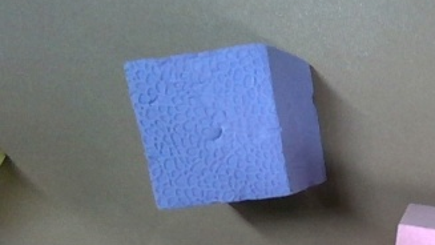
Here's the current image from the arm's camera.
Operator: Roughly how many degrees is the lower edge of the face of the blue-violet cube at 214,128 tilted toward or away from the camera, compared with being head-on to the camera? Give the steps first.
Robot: Normal (right, down, forward): (-0.42, -0.02, -0.91)
Result: Toward the camera by 1°
